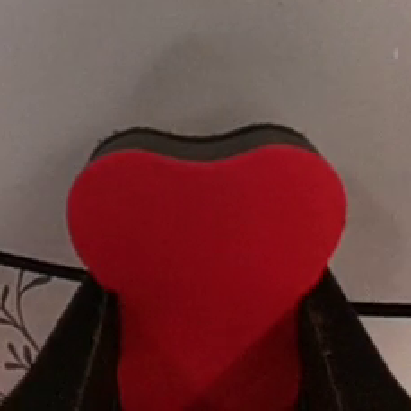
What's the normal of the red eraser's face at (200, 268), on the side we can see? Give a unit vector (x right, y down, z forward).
x=0.02, y=0.30, z=-0.95
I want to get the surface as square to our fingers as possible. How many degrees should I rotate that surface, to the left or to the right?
Turn it 2 deg to the left
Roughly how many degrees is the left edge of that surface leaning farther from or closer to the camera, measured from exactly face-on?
0 deg
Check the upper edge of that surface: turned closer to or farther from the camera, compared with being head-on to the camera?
Closer to the camera
